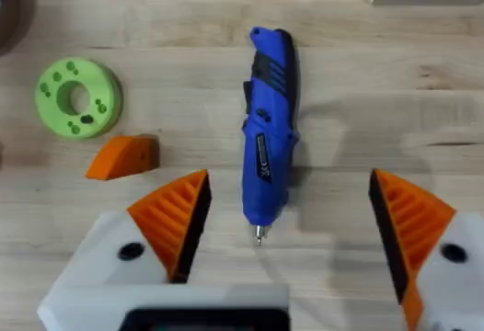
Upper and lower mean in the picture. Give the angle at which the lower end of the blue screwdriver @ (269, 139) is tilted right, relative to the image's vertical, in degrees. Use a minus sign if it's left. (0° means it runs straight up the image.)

-5

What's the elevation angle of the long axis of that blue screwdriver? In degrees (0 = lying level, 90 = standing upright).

3 deg

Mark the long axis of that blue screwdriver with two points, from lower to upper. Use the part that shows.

(260, 245) and (278, 28)

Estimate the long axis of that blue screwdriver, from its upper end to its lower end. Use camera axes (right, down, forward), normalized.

[-0.08, 1.00, 0.04]

